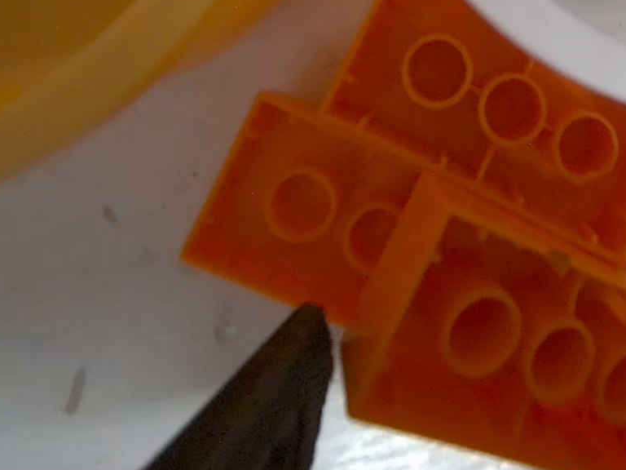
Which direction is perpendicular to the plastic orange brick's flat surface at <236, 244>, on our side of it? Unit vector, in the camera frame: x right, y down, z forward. [-0.33, 0.17, -0.93]
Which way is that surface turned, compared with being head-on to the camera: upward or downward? down
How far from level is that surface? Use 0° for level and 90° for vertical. 11°
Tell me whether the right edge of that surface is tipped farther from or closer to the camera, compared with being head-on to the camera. closer
